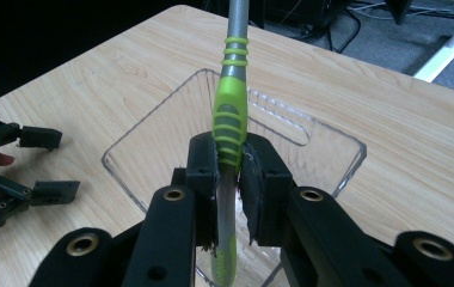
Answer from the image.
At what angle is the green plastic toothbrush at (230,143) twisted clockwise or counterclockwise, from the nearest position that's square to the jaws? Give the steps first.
Ends: upper (237,0); lower (223,285)
Axis, lower to upper (right, down, forward): (0.05, -0.99, -0.13)
Fingers: (-0.10, -0.31, 0.95)
Result: 2 degrees clockwise
